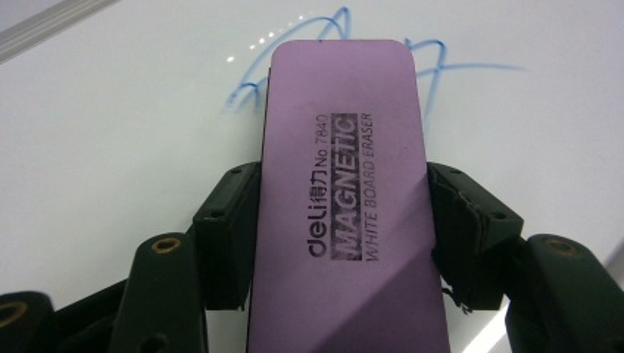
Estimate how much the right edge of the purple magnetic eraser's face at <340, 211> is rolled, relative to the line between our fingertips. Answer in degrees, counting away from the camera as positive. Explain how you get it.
Normal (right, down, forward): (-0.01, -0.36, -0.93)
Line between the fingertips: (1.00, 0.00, 0.00)
Result: -1
